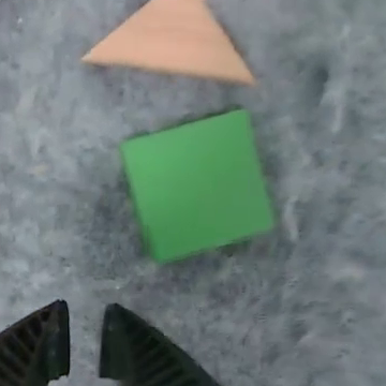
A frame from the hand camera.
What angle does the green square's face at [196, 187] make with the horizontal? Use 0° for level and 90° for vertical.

2°.

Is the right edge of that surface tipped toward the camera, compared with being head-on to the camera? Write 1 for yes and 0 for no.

0

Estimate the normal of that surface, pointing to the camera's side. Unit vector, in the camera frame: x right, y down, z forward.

[0.23, 0.00, -0.97]

